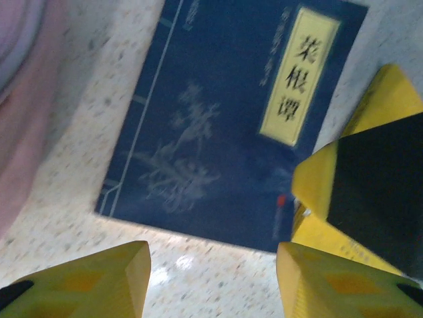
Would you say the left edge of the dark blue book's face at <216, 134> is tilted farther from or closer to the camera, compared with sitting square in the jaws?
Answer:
closer
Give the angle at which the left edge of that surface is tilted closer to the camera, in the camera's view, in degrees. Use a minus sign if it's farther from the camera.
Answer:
23
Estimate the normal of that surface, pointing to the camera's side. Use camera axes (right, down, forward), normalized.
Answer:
x=0.38, y=-0.01, z=-0.93
